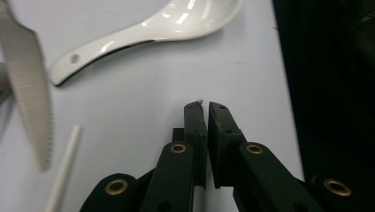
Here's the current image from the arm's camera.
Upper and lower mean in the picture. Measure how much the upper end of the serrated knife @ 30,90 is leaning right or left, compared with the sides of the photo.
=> Left by 12 degrees.
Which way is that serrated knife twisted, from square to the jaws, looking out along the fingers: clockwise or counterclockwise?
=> Counterclockwise.
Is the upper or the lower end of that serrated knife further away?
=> Upper.
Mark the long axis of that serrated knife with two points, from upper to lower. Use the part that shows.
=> 10,1 and 47,168
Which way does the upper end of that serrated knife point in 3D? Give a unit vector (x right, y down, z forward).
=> x=-0.42, y=-0.86, z=0.29
